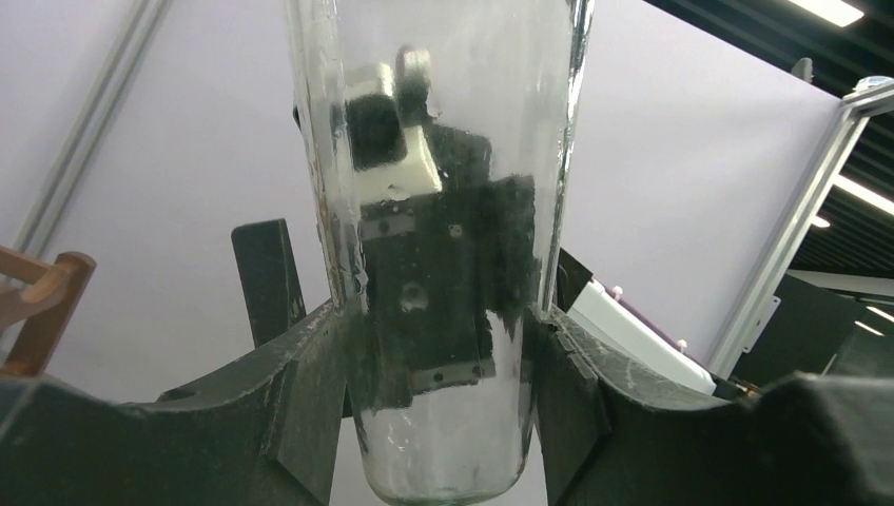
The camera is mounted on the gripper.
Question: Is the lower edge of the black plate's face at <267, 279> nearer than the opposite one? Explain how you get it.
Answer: Normal (right, down, forward): x=0.03, y=-0.19, z=-0.98
Result: Yes.

